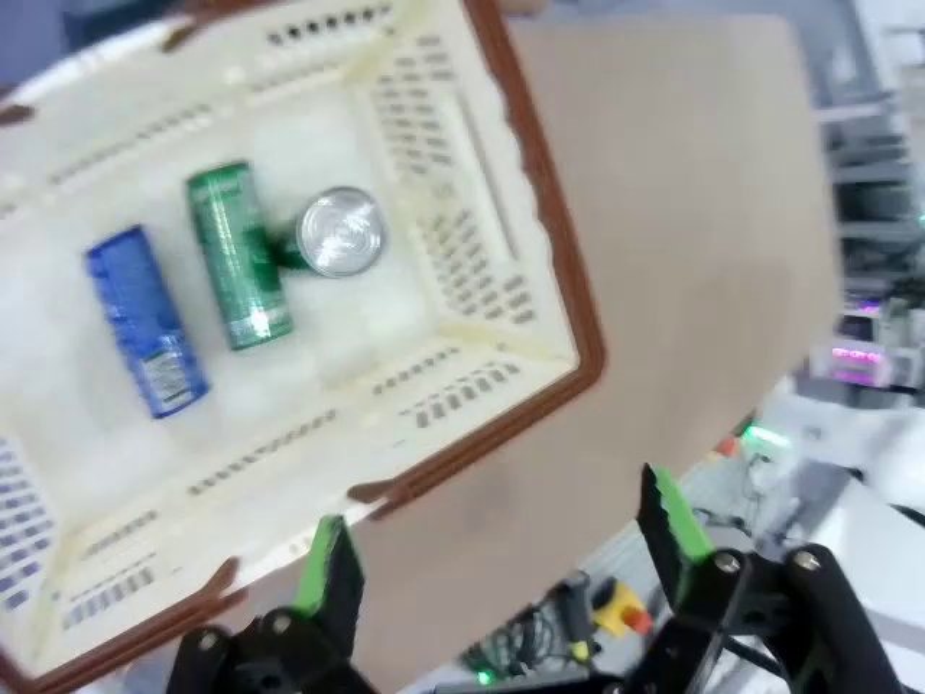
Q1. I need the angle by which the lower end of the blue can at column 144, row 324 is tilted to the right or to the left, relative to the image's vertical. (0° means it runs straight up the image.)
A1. right by 24°

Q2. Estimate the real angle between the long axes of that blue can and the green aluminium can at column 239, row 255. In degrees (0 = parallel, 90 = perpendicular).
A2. 8°

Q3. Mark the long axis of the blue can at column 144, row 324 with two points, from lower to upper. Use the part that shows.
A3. column 184, row 407 and column 110, row 238

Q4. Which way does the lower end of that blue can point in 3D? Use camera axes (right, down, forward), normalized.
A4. x=0.34, y=0.90, z=0.27

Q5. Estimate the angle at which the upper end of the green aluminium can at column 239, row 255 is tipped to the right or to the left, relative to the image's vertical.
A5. left by 14°

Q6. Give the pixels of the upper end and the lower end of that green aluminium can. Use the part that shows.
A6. column 219, row 166 and column 262, row 343

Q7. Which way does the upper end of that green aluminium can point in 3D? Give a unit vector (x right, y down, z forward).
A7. x=-0.21, y=-0.95, z=-0.23

